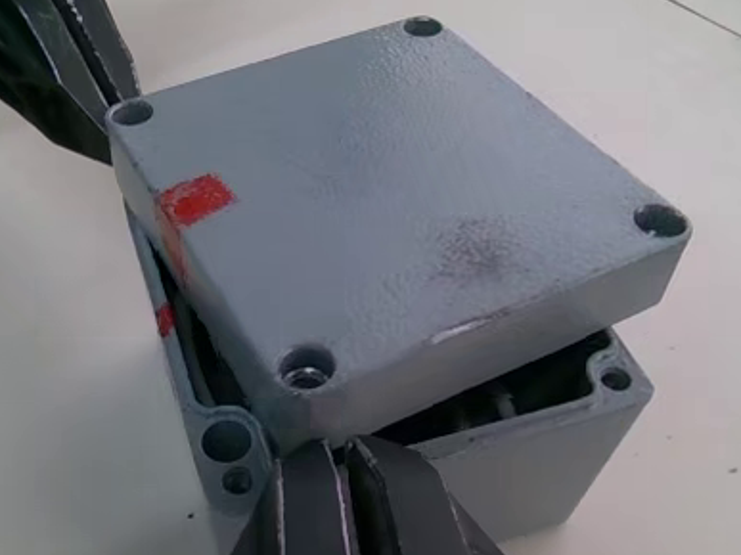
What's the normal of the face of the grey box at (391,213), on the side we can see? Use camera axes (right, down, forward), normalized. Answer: [0.03, -0.72, -0.70]
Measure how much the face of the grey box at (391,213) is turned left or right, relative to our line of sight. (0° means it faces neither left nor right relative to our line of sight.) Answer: right by 4°
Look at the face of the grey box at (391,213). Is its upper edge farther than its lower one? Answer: yes
